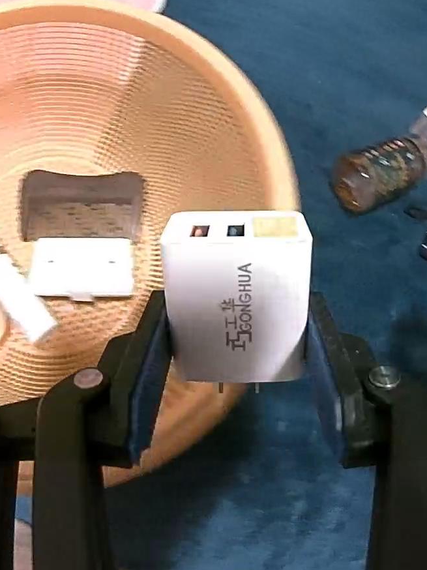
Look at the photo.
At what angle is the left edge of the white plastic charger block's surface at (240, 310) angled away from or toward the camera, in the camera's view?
1 degree away.
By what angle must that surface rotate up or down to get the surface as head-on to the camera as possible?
Turn it 30 degrees up.
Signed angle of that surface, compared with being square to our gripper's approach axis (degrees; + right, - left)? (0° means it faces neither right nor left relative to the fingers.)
-1
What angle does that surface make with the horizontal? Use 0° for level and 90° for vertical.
42 degrees.
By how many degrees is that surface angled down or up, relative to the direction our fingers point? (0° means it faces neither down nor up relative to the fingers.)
0 degrees.
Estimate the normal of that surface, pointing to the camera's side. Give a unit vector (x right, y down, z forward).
x=-0.08, y=0.45, z=-0.89
